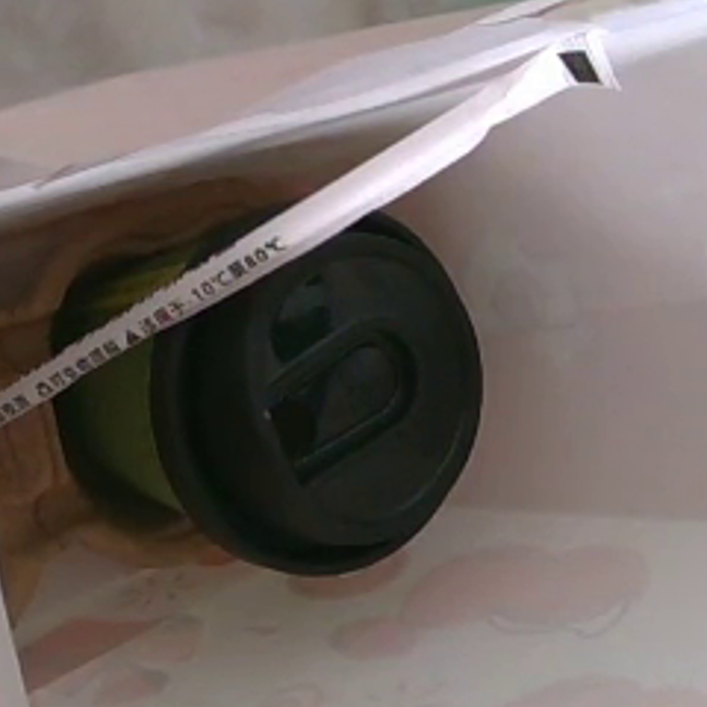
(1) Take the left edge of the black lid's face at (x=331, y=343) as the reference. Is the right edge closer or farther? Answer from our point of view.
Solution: farther
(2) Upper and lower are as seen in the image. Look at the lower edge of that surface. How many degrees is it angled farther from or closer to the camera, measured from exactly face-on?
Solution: closer to the camera by 1°
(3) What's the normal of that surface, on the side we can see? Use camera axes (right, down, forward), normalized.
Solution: x=0.61, y=0.00, z=-0.79
